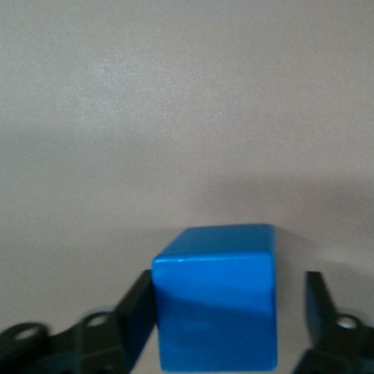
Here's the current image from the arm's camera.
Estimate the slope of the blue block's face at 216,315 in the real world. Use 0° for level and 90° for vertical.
1°
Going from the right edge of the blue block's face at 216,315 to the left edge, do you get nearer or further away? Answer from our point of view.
Further away
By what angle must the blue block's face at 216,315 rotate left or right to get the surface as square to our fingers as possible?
Turn it 2° right
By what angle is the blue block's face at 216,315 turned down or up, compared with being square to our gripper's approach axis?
4° up
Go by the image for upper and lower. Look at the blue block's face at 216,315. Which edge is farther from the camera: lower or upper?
Lower
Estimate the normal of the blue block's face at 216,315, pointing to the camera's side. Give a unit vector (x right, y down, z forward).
[-0.24, 0.12, -0.96]
